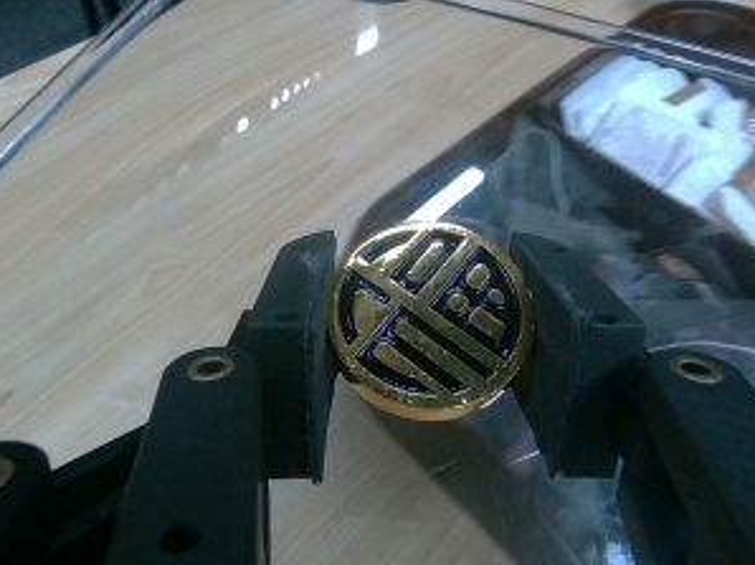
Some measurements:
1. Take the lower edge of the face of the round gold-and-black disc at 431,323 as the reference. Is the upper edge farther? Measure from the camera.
yes
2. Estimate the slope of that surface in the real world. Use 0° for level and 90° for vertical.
16 degrees
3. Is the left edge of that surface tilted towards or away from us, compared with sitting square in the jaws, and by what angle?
away by 4 degrees
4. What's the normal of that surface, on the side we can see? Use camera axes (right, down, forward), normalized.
[-0.05, -0.28, -0.96]
